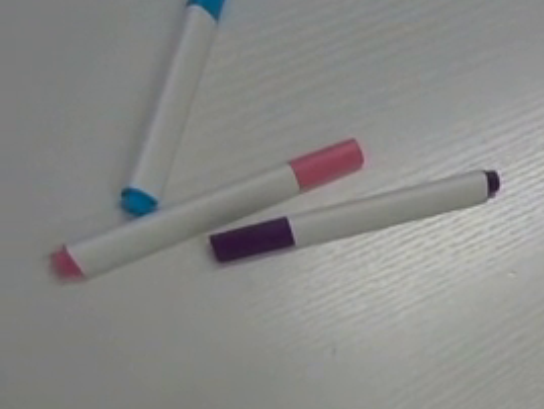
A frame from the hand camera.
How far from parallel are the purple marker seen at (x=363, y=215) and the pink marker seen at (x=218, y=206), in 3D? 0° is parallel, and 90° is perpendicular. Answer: 10°
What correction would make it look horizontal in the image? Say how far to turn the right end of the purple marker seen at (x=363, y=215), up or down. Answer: turn it 13° down
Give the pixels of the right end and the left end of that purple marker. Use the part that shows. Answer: (x=500, y=183) and (x=213, y=251)
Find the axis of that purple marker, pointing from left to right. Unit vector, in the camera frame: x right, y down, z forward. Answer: [0.96, -0.26, 0.07]
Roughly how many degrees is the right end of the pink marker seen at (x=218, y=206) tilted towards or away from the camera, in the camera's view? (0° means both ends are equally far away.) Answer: 4° away
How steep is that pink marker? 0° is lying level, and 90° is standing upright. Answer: 0°
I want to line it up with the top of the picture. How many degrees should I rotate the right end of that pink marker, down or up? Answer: turn it 22° down
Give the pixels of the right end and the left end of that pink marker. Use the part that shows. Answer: (x=360, y=150) and (x=55, y=271)
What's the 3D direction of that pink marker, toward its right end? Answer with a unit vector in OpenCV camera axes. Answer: [0.90, -0.42, 0.12]
